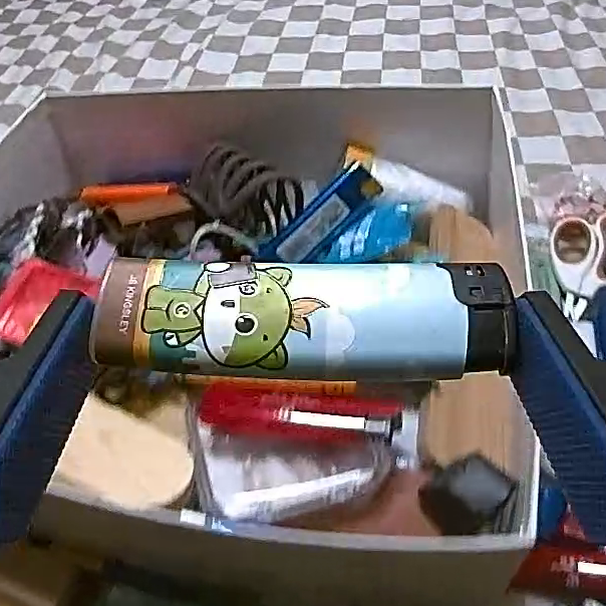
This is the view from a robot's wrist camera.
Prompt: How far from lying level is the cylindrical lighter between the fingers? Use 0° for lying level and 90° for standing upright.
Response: 2°

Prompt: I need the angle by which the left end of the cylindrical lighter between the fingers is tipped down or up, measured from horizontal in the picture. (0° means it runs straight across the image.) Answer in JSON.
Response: {"direction": "up", "degrees": 1}

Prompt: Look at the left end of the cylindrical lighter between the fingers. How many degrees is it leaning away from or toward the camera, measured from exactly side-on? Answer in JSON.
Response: {"direction": "away", "degrees": 5}

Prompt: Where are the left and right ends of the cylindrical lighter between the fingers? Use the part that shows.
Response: column 91, row 311 and column 516, row 319

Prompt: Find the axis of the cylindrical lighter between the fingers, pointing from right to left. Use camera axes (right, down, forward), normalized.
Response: [-1.00, -0.02, 0.08]

